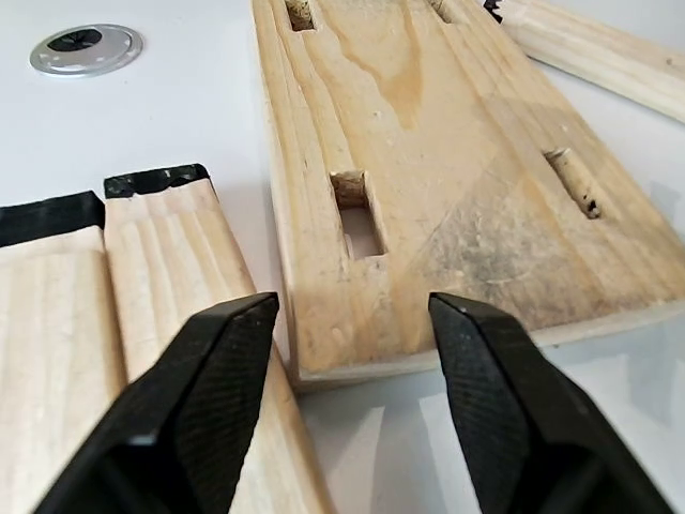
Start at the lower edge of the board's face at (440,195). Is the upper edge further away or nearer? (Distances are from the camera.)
Further away.
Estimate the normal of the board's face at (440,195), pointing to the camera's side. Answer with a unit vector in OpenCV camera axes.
x=0.04, y=-0.53, z=-0.84
